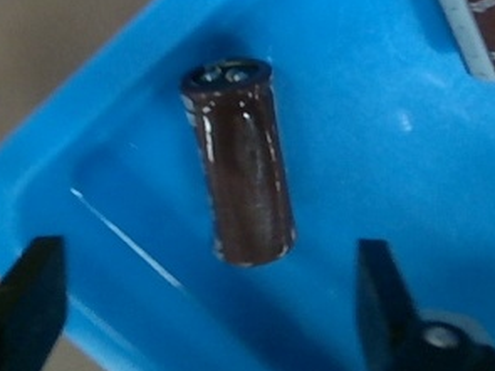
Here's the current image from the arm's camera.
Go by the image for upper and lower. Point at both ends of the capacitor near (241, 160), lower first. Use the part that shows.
(265, 264) and (219, 60)
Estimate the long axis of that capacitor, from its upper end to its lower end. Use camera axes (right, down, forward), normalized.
[0.19, 0.85, 0.49]
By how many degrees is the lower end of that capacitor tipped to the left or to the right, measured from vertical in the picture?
right by 13 deg
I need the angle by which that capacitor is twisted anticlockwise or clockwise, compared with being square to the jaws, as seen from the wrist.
anticlockwise by 10 deg
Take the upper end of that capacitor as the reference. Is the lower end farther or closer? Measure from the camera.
farther
